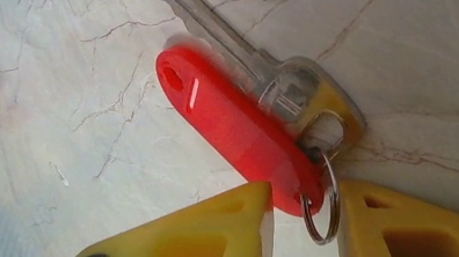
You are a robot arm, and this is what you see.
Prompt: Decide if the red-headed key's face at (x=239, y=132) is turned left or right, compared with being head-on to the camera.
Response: left

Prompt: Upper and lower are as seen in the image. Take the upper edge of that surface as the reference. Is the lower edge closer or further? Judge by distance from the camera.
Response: further

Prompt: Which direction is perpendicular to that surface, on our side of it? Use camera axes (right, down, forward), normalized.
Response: x=-0.68, y=0.51, z=-0.52

